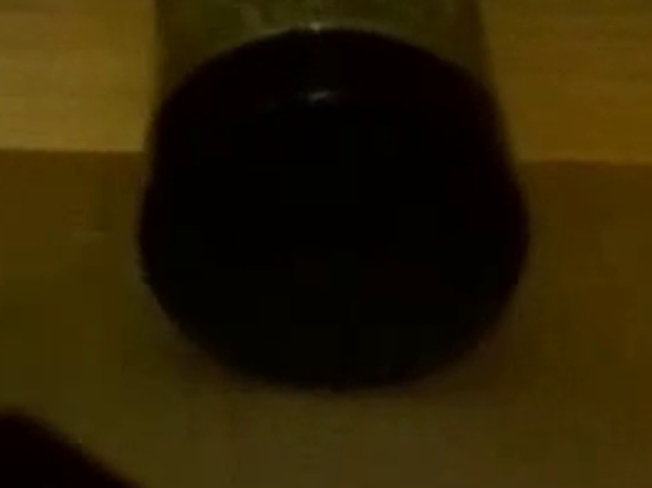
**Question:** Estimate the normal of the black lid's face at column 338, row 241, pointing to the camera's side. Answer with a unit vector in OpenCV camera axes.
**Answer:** x=0.05, y=0.59, z=-0.81

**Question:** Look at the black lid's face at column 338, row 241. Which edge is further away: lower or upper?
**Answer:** The lower edge.

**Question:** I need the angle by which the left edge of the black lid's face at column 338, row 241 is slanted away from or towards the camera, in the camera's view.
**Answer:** Towards the camera by 4 degrees.

